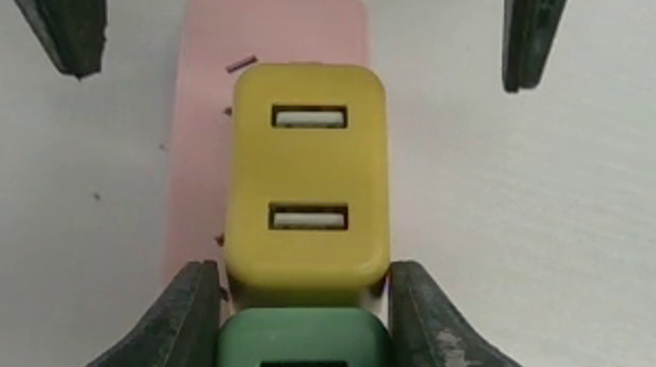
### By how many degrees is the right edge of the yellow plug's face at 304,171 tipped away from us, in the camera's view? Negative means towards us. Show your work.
Normal (right, down, forward): (0.00, -0.45, -0.89)
Result: -1

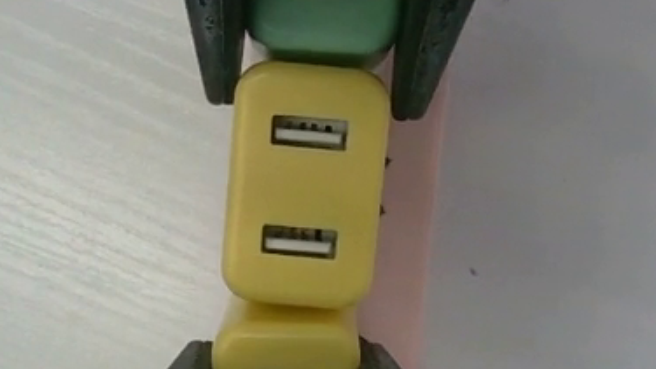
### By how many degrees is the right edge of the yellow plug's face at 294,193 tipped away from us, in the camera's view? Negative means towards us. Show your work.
Normal (right, down, forward): (0.05, 0.06, -1.00)
Result: 0

